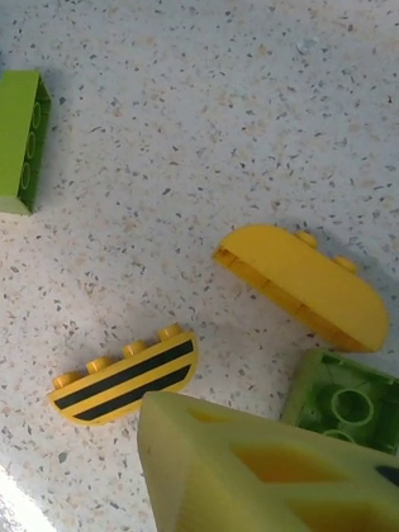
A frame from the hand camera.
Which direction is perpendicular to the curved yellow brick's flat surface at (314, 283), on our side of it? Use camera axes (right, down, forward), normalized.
x=0.05, y=-0.11, z=-0.99

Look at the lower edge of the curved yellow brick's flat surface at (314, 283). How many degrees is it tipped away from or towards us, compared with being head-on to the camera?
towards by 5 degrees

